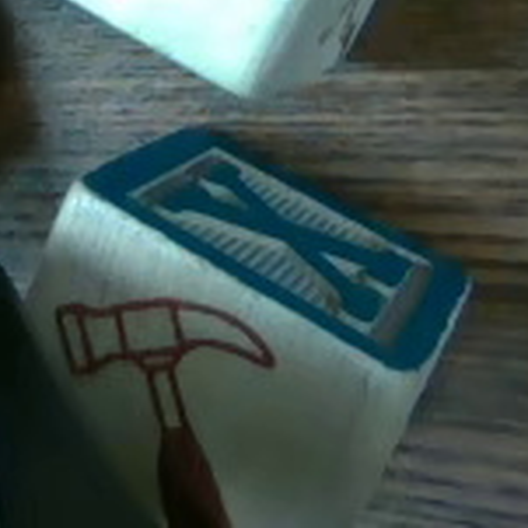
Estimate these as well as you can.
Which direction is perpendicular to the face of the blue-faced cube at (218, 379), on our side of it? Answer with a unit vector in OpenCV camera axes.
(-0.14, 0.16, -0.98)
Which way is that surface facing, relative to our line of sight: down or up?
down
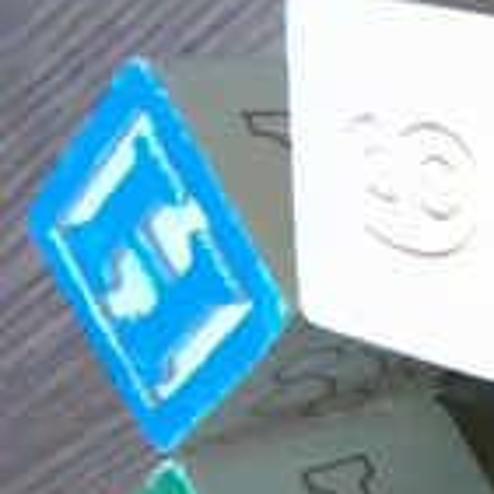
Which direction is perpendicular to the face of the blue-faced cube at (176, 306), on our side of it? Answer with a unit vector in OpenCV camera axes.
(-0.86, 0.13, -0.49)
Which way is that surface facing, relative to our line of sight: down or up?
down
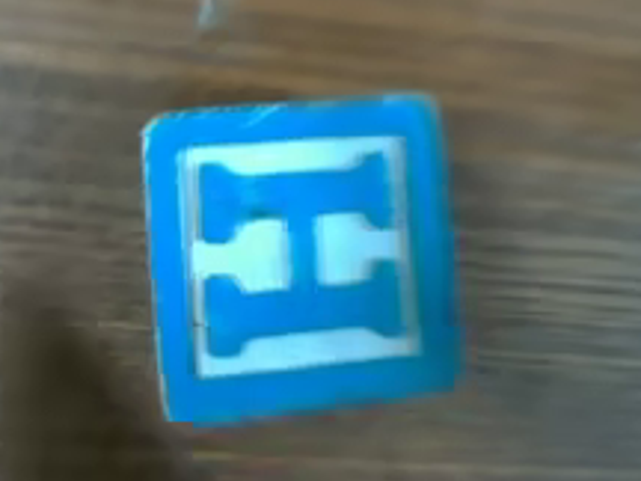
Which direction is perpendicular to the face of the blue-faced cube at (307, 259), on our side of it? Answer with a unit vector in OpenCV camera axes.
(0.16, 0.09, -0.98)
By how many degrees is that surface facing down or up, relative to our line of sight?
down by 7 degrees
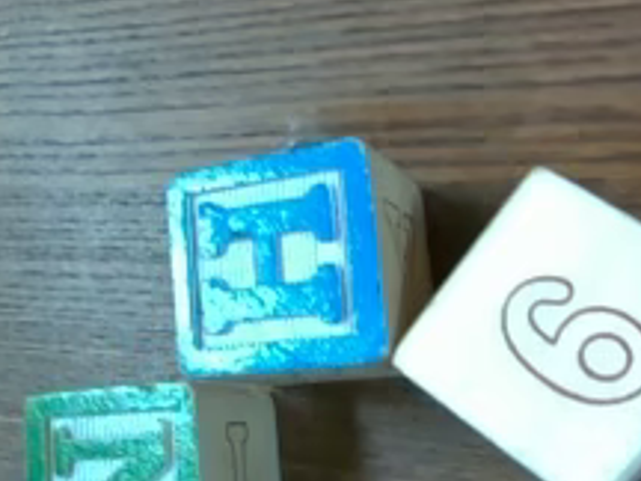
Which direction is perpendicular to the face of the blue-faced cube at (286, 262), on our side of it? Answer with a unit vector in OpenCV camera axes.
(-0.35, -0.15, -0.93)
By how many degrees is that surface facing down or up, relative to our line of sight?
up by 8 degrees
